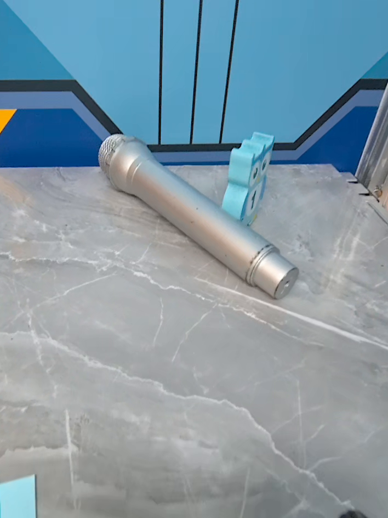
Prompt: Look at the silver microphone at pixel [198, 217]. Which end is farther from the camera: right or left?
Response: left

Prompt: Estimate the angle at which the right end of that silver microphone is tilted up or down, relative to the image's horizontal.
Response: 37 deg down

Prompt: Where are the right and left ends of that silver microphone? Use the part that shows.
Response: [291, 288] and [102, 144]

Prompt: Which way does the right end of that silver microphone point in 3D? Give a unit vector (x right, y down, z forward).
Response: x=0.65, y=0.52, z=-0.55

